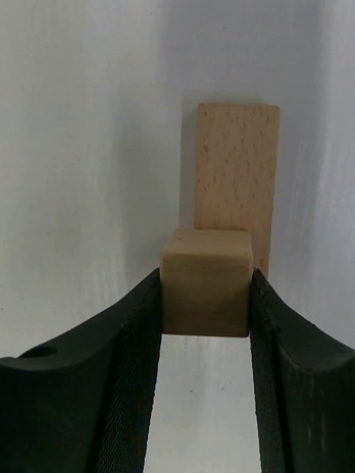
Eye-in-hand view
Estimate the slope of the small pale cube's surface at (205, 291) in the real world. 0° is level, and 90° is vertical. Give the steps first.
Normal (right, down, forward): (-0.15, 0.27, -0.95)
Up: (-0.10, 0.28, -0.95)
Result: 3°.
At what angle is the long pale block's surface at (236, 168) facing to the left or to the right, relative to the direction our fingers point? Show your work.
Normal (right, down, forward): (-0.12, 0.26, -0.96)
Fingers: (0.08, -0.78, 0.62)
Result: 0°.
